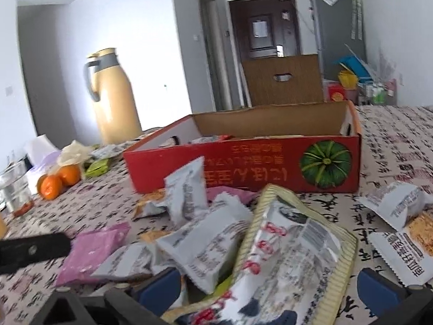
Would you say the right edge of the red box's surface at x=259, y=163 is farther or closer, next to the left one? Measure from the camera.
closer

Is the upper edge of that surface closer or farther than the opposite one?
closer

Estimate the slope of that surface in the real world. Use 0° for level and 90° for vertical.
88°

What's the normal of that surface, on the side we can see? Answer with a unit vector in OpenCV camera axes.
[-0.37, 0.43, -0.82]

